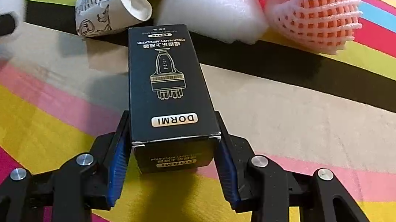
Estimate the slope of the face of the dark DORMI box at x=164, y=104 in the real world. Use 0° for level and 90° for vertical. 5 degrees
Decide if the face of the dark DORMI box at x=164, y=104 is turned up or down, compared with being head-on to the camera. up
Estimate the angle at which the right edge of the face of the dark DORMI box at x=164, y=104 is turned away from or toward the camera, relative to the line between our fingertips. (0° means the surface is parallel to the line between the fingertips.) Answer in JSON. {"direction": "toward", "degrees": 1}
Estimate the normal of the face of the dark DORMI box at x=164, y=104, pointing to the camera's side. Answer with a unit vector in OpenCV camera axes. [0.09, -0.58, -0.81]
